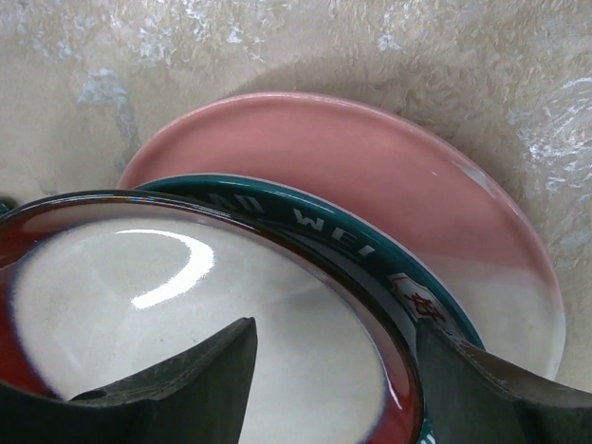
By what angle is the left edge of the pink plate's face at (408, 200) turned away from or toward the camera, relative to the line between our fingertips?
away by 14°
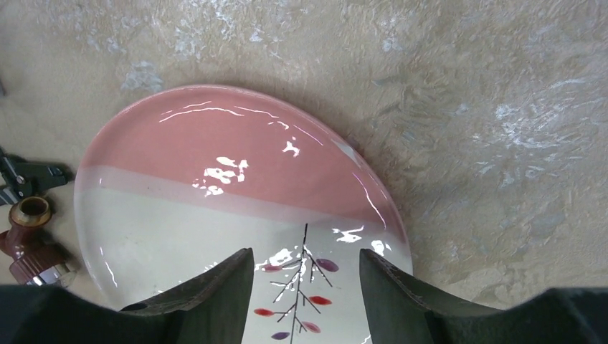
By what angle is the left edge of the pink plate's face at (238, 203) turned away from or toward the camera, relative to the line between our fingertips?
away by 16°
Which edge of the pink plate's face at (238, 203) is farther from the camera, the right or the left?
left
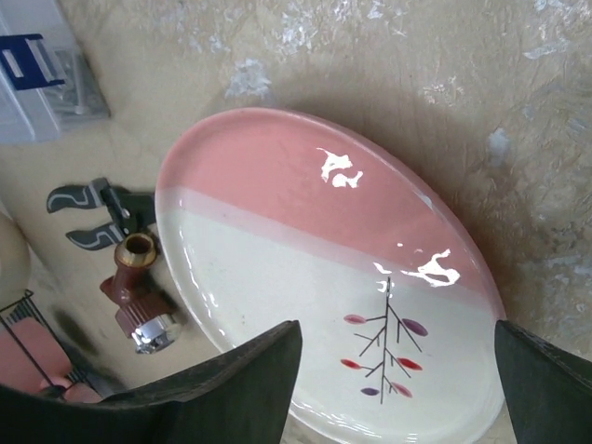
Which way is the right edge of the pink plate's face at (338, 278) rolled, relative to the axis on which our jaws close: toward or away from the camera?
toward
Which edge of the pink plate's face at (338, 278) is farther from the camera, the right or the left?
left
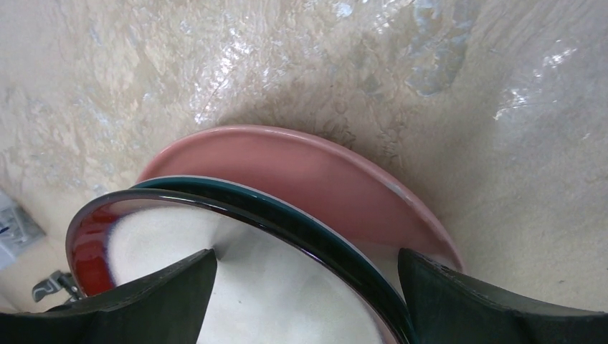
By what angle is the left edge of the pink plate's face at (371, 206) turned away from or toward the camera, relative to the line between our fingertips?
away by 6°
